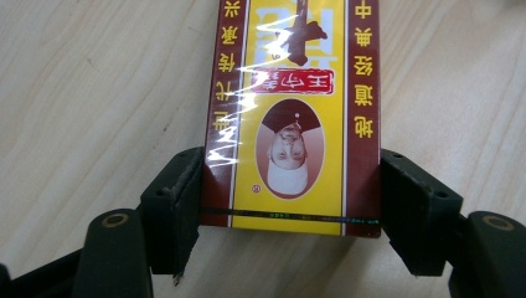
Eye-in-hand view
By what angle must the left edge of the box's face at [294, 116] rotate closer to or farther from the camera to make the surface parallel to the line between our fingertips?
turn it 7° closer to the camera
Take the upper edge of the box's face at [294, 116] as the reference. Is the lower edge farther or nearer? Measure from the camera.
nearer
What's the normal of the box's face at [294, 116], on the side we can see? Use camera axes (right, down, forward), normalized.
[-0.12, -0.15, -0.98]
